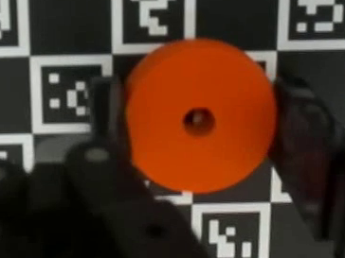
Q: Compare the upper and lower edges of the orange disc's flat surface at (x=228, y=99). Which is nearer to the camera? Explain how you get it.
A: Normal (right, down, forward): x=0.13, y=0.32, z=-0.94
Result: upper
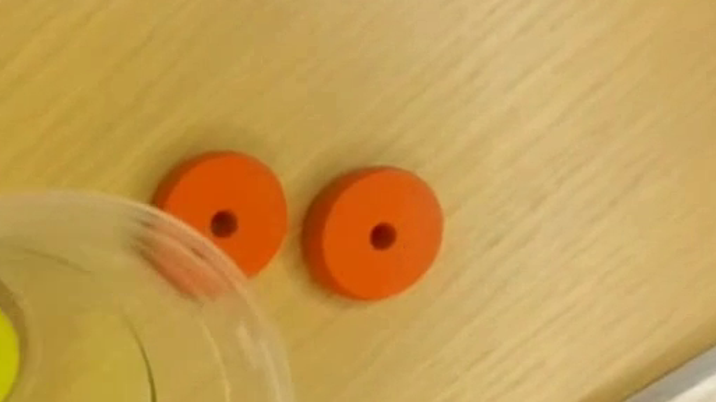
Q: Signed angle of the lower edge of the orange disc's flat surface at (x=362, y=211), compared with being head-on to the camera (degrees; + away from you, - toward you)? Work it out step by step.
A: Normal (right, down, forward): x=0.53, y=0.04, z=-0.85
Result: 4
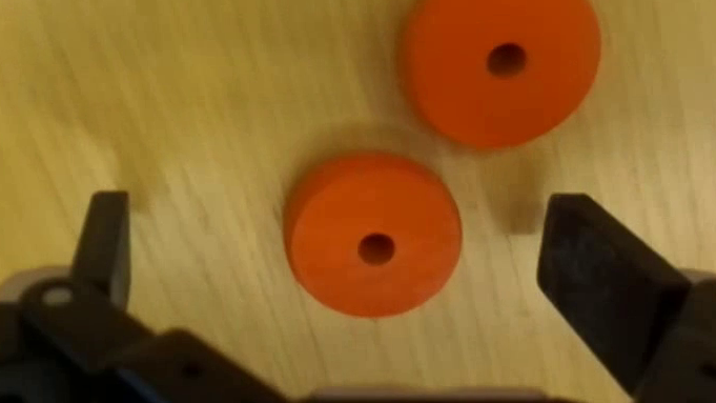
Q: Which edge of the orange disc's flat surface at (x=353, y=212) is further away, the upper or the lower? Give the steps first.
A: Normal (right, down, forward): x=0.14, y=0.45, z=-0.88
Result: lower
